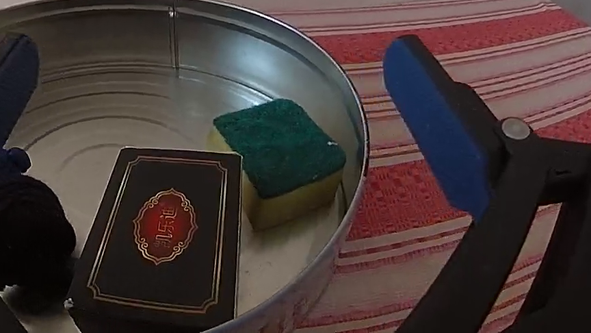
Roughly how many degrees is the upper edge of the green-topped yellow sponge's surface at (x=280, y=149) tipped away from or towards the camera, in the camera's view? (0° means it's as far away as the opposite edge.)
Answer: away from the camera by 41 degrees
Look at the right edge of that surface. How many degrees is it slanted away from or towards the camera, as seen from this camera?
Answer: away from the camera by 6 degrees
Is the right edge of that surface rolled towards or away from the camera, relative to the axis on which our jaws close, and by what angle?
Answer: towards the camera by 1 degree
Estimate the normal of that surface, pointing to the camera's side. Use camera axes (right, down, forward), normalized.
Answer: (0.10, -0.63, -0.77)
